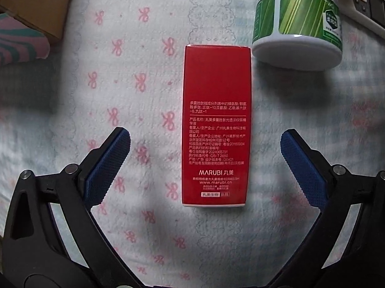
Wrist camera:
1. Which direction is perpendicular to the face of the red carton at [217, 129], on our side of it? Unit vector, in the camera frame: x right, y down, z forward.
(-0.06, 0.19, -0.98)
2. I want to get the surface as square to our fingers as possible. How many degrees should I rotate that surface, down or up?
Turn it 25 degrees down.
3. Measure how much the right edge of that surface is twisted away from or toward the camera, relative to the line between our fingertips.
0 degrees.
